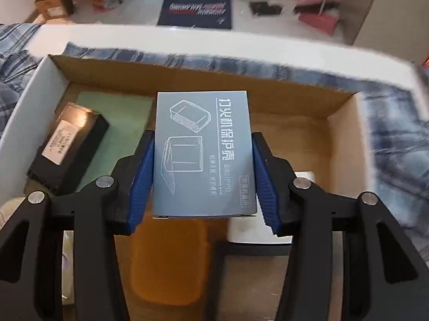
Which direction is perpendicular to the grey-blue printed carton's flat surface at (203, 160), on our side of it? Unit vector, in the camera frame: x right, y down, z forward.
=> [0.02, -0.20, -0.98]
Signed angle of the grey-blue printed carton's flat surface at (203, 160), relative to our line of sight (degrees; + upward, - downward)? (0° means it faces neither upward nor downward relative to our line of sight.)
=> 11
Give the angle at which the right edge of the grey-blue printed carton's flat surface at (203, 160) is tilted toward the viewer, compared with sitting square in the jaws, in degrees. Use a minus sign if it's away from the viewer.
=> 2
